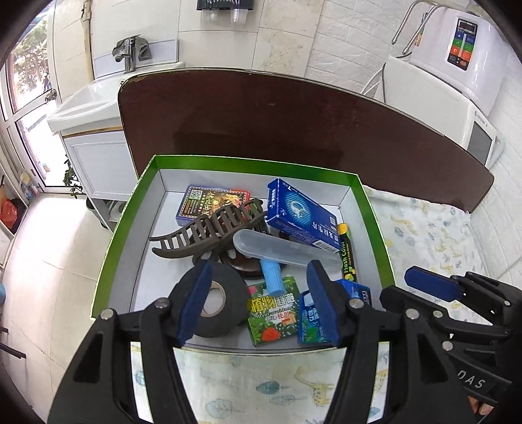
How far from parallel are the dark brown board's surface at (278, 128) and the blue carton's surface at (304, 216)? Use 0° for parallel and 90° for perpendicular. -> 86°
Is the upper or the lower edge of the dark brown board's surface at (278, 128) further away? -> lower
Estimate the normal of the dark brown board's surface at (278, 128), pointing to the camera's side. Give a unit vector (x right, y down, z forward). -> [-0.01, 0.76, -0.65]
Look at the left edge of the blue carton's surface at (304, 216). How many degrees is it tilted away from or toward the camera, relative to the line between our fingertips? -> 36° toward
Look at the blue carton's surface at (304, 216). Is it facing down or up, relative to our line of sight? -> up
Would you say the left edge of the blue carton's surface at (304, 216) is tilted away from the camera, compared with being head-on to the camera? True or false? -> false
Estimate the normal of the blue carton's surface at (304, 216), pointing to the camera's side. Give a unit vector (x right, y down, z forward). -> [0.59, -0.46, -0.66]
